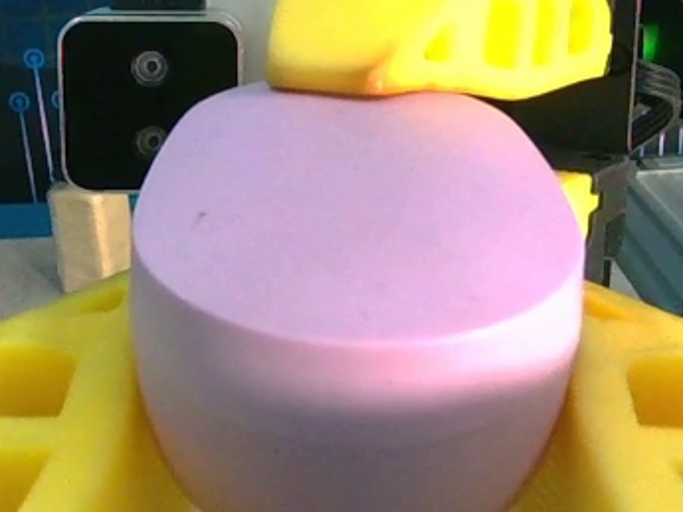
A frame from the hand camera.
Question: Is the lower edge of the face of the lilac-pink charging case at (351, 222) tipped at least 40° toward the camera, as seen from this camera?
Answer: Yes

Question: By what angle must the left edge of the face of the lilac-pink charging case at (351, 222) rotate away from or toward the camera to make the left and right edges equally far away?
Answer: Turn it 6° away from the camera

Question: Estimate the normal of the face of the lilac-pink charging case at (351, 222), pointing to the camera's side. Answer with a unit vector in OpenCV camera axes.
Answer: (0.05, -0.78, -0.63)

